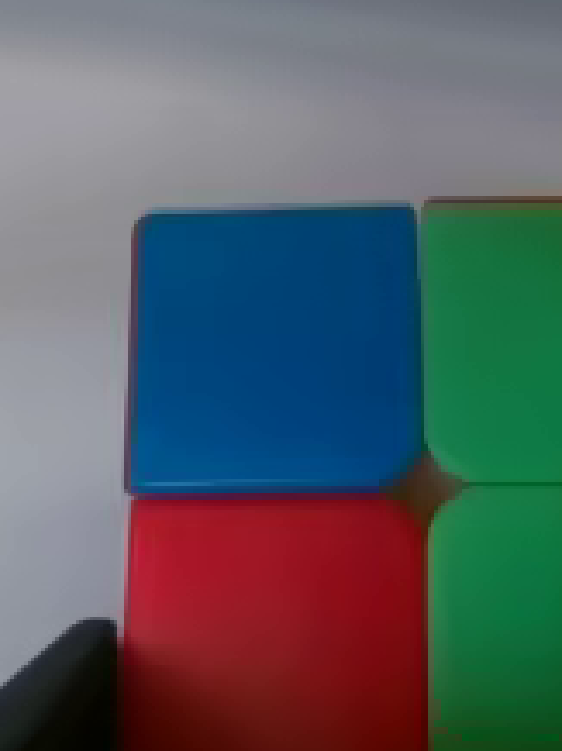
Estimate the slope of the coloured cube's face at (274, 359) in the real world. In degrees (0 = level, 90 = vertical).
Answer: 13°
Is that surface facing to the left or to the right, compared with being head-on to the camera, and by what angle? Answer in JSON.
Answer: {"direction": "left", "degrees": 10}
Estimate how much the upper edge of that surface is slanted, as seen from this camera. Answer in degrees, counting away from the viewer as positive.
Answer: 11
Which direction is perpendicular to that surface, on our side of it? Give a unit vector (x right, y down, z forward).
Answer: x=-0.16, y=-0.18, z=-0.97
